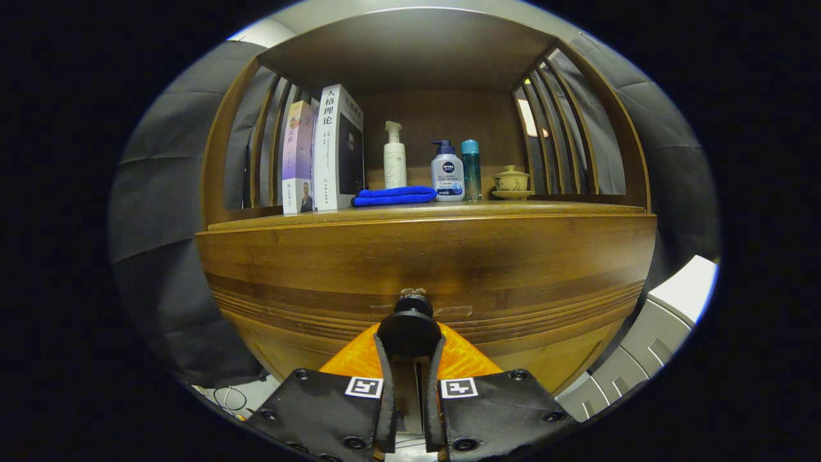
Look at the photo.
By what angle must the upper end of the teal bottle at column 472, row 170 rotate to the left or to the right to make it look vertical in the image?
Turn it 5 deg to the right
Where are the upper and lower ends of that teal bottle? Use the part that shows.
column 468, row 139 and column 474, row 201
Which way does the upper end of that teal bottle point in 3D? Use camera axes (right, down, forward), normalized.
(-0.09, -0.97, -0.23)
